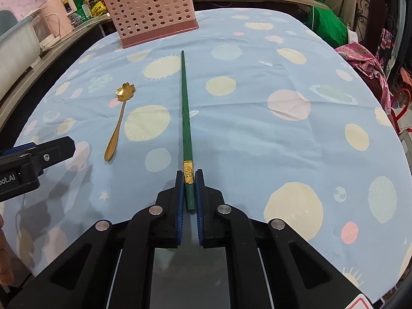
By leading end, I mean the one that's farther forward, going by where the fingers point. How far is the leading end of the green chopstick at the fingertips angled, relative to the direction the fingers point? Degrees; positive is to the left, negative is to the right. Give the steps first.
Ends: upper <182, 50>; lower <191, 214>
Axis, lower to upper (right, down, forward): (-0.11, -0.84, 0.53)
Fingers: (-0.09, -0.37, 0.92)
Result: 4
